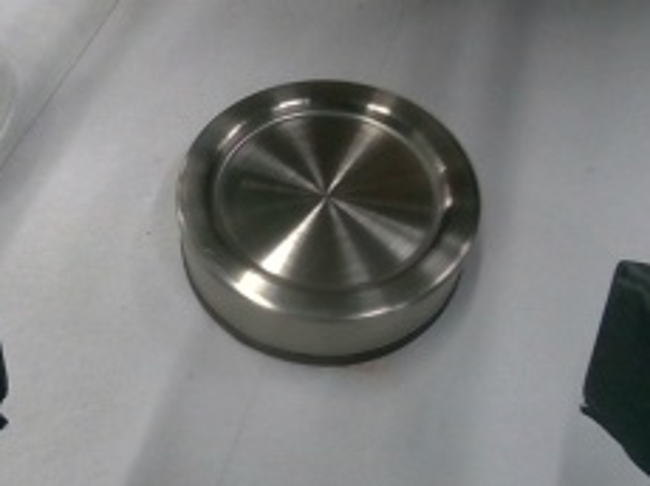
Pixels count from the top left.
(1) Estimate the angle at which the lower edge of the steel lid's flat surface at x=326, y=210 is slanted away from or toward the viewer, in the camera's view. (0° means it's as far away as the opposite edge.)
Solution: toward by 36°
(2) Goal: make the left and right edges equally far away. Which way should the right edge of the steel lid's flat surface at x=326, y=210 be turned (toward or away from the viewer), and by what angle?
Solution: turn it toward the viewer by 6°
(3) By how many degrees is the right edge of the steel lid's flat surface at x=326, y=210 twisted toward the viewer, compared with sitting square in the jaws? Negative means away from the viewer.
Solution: 0
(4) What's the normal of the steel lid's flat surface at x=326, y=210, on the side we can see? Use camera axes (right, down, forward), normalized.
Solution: [0.09, -0.54, -0.83]
